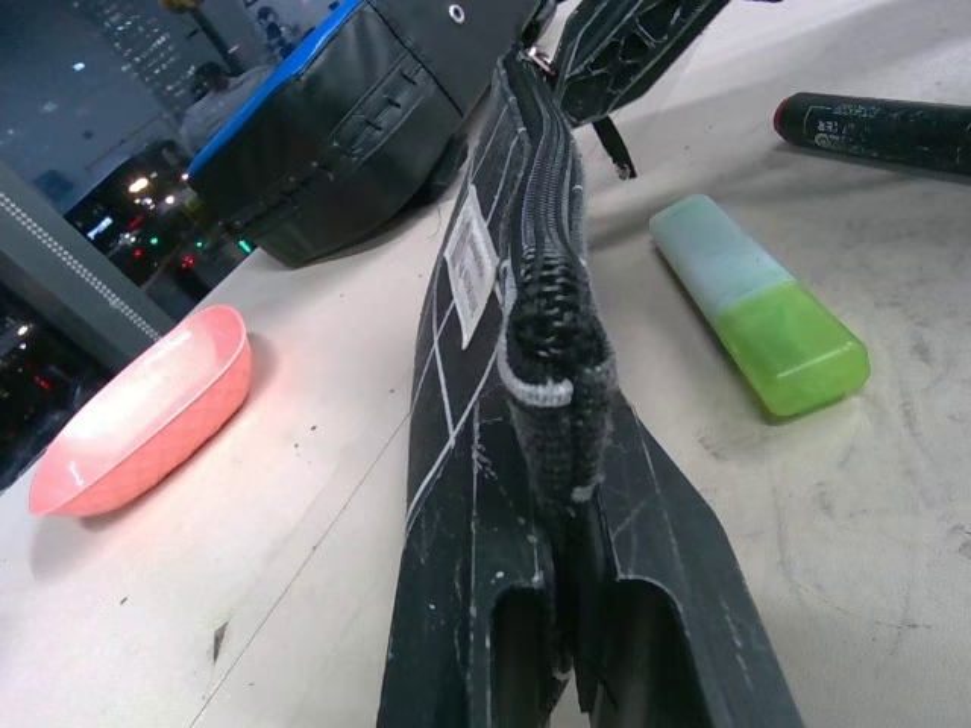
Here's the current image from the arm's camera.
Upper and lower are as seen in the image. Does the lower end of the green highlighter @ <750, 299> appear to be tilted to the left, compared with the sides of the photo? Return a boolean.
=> false
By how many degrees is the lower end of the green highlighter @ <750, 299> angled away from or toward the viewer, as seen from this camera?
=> 54 degrees toward
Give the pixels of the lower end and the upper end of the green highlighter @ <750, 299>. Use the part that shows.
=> <833, 403> and <671, 201>
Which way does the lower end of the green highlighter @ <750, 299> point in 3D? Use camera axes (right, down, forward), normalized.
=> x=0.04, y=0.58, z=-0.81
